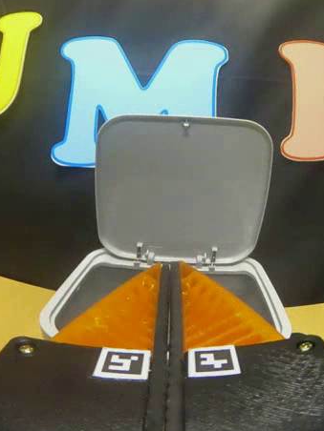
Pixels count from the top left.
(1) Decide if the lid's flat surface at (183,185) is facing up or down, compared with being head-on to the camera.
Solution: Down.
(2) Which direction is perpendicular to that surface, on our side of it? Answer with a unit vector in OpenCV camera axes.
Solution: (0.00, 0.43, -0.90)
